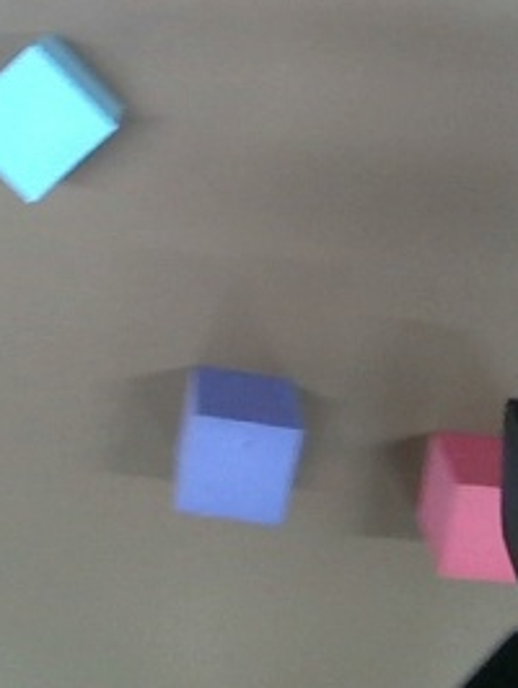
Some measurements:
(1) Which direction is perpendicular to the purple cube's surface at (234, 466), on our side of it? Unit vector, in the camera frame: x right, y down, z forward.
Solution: [0.06, 0.40, -0.92]
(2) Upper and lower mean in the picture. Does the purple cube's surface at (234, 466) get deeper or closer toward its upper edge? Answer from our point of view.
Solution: Closer
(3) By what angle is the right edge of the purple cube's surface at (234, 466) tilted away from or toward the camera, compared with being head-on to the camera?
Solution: Away from the camera by 3°
